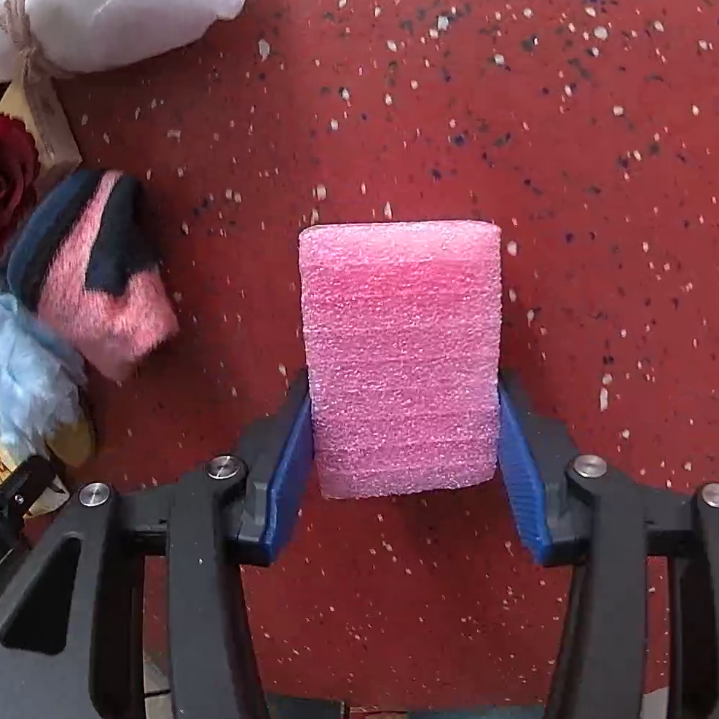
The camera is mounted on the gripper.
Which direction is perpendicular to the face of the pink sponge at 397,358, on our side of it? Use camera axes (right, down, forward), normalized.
x=-0.04, y=0.26, z=-0.97
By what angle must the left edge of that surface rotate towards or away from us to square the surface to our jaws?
turn it away from us by 3 degrees
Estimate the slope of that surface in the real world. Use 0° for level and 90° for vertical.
13 degrees
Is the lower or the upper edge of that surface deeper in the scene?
lower
